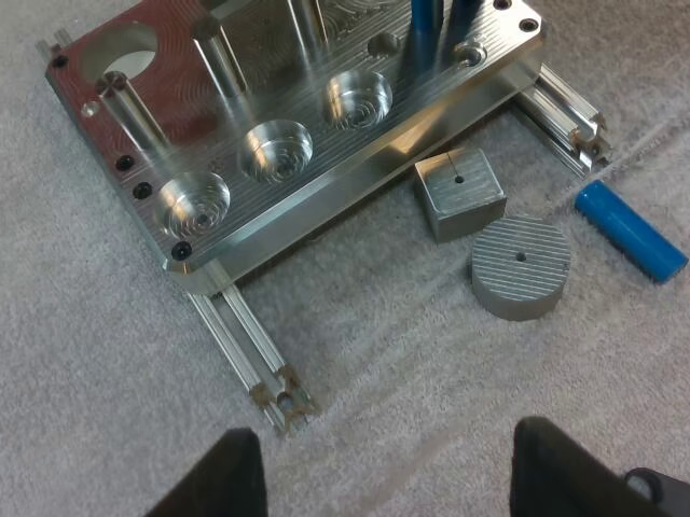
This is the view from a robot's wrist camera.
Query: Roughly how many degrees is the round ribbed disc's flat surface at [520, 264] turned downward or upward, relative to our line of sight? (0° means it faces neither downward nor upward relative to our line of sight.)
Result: 25 deg upward
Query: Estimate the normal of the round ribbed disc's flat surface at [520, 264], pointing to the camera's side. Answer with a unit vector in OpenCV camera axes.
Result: [-0.17, -0.43, -0.89]
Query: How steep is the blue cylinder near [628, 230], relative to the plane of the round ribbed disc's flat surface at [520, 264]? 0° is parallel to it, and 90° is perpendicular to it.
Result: 1 deg
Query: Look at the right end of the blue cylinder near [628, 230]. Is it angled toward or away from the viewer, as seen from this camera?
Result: toward the viewer
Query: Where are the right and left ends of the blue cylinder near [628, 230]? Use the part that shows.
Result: [675, 273] and [583, 188]
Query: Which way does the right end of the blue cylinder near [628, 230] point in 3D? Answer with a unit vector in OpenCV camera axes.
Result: [0.55, 0.70, -0.46]
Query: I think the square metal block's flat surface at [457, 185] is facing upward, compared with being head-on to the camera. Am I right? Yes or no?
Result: yes
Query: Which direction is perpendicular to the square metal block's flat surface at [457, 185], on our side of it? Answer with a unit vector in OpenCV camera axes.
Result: [-0.17, -0.43, -0.89]
